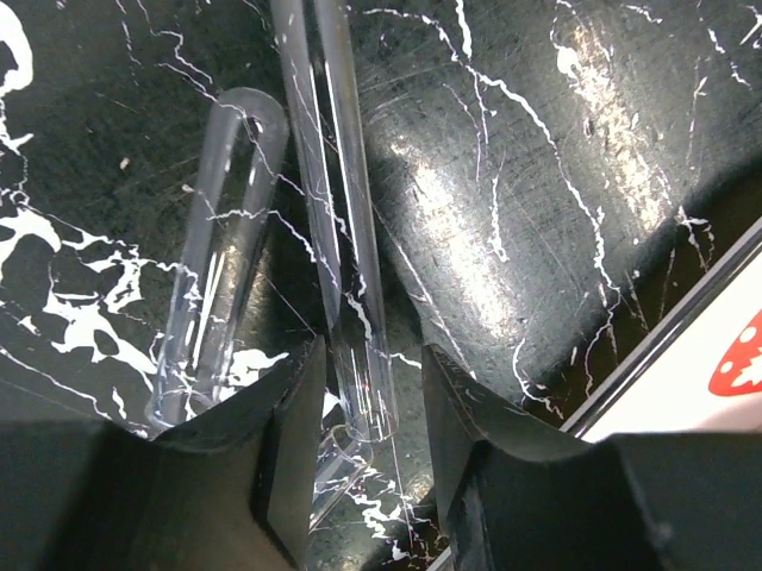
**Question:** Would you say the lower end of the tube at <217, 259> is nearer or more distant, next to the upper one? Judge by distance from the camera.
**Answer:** more distant

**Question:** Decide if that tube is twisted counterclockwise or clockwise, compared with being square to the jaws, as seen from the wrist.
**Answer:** clockwise

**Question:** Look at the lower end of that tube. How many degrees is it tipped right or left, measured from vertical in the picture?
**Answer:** 13 deg left

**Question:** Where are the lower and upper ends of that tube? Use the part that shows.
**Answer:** <179, 431> and <256, 90>

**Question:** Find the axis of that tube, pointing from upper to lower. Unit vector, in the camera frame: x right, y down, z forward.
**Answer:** (-0.32, 0.90, 0.31)

